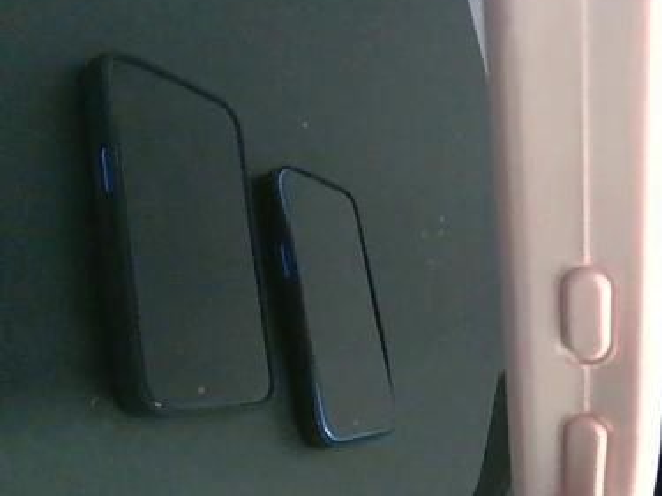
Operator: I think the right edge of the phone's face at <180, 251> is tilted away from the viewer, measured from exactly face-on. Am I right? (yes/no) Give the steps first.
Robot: Normal (right, down, forward): x=0.80, y=-0.25, z=-0.54
Result: Yes
